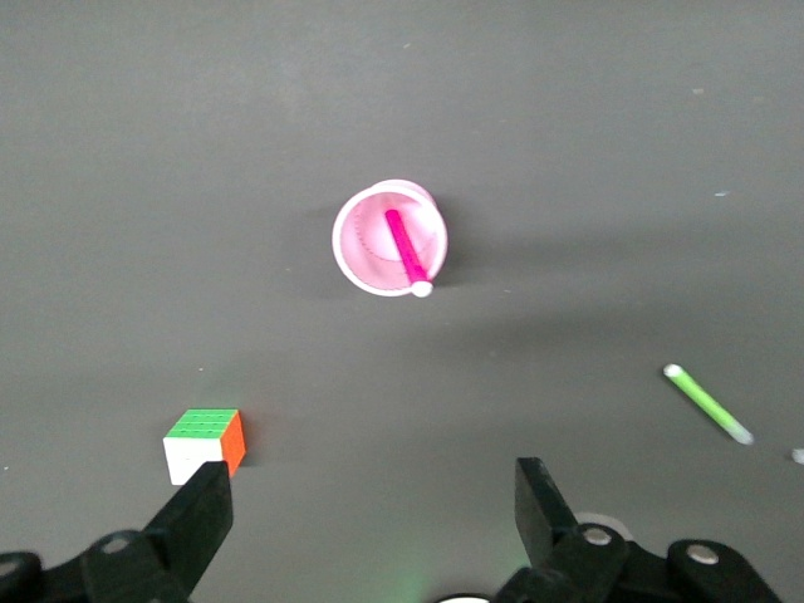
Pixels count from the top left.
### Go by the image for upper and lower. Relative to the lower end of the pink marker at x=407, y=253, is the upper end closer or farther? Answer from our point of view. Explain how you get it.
Ends: upper x=389, y=209; lower x=425, y=296
Axis, lower to upper (right, down, forward): x=-0.30, y=-0.80, z=0.51
Result: Farther

